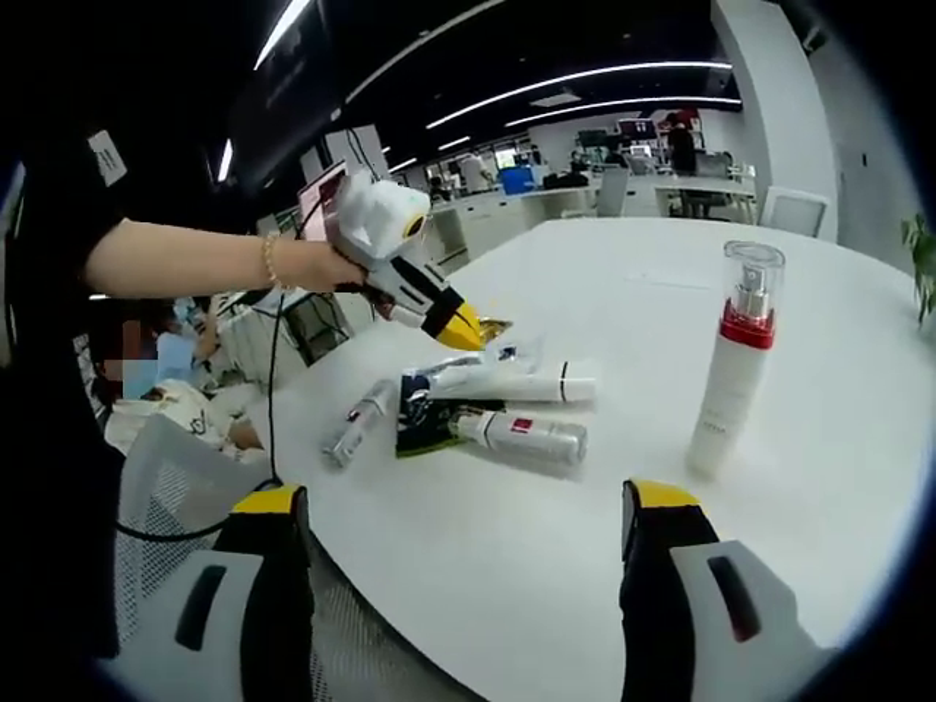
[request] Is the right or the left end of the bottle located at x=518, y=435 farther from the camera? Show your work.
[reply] Ends: left x=450, y=419; right x=586, y=449
Axis, right to left (right, down, forward): (-0.81, -0.07, 0.58)
Result: left
